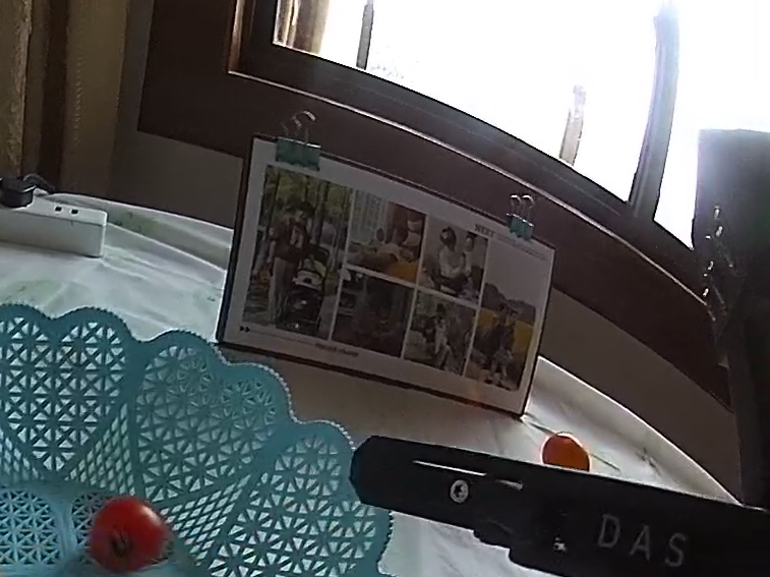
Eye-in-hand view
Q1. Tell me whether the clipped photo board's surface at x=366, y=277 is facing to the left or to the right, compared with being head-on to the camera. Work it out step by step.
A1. Normal (right, down, forward): (0.49, 0.10, -0.87)
Result: To the right

